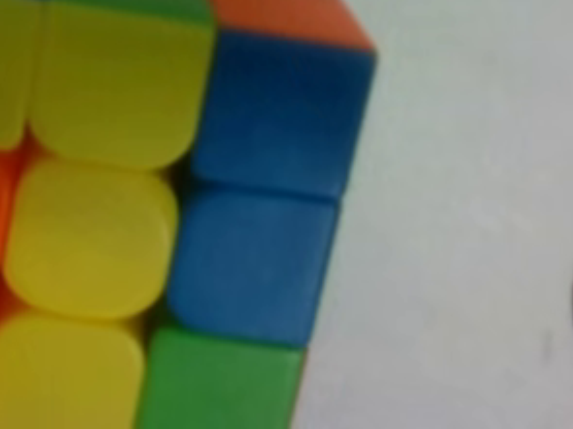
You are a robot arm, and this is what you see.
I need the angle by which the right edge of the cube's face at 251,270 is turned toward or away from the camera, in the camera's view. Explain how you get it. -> Normal (right, down, forward): x=0.10, y=0.36, z=-0.93
Result: Away by 4 deg.
